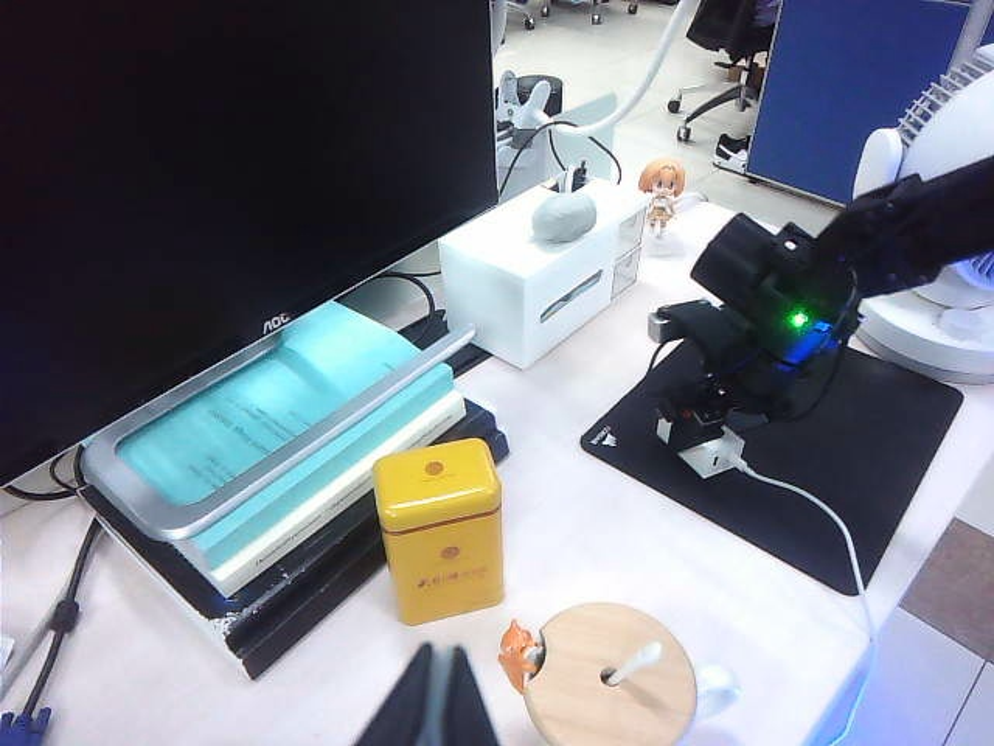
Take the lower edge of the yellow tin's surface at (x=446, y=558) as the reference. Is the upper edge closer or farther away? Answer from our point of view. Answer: Closer
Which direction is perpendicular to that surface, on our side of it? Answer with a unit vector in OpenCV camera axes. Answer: x=0.23, y=0.62, z=-0.75
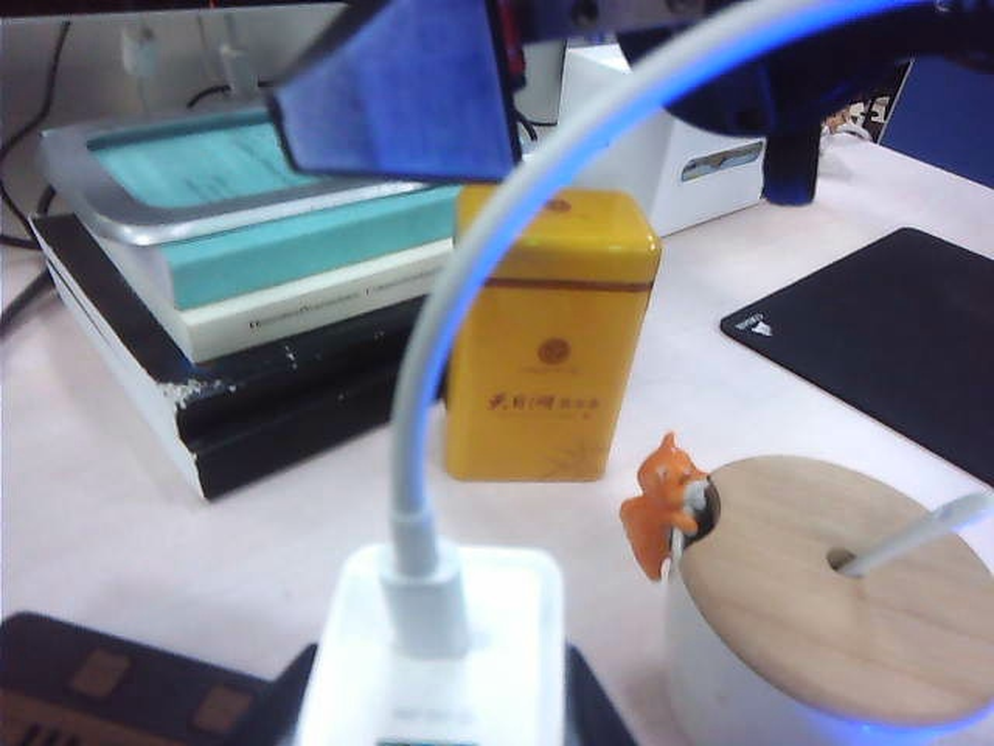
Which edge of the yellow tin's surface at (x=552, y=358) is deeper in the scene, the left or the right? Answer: The right edge
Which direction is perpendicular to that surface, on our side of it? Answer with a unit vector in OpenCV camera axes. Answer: x=0.08, y=0.61, z=-0.79
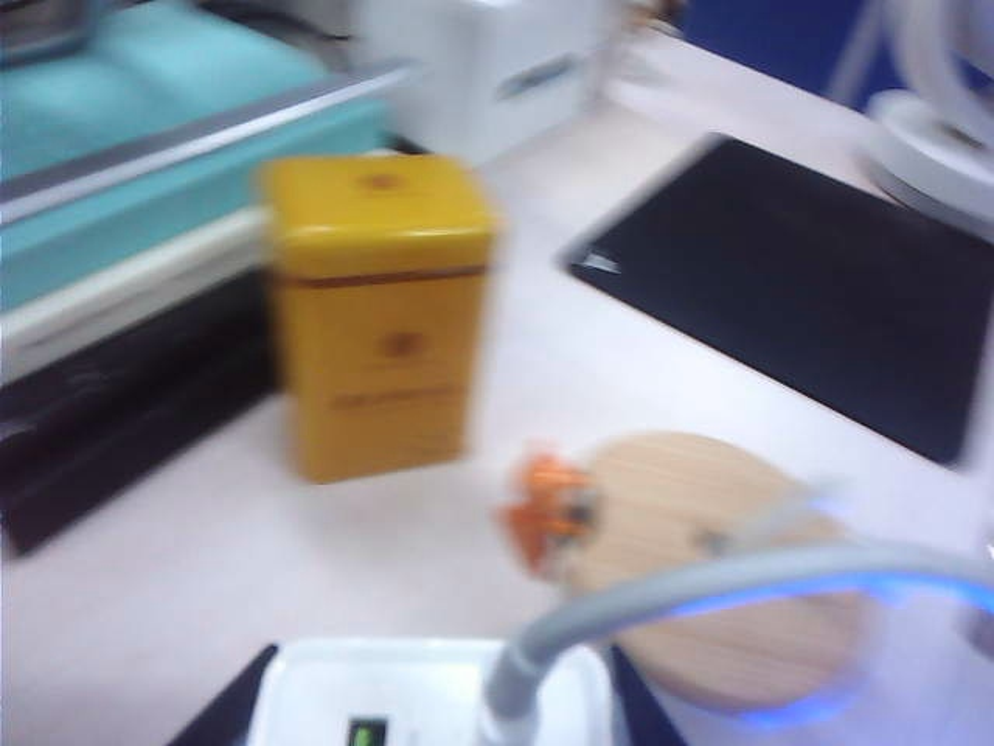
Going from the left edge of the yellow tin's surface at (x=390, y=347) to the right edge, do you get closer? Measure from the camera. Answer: No
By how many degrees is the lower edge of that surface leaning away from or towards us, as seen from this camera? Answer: Away from us by 42 deg
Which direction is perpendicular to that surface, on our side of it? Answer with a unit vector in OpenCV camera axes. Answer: x=0.30, y=0.69, z=-0.66
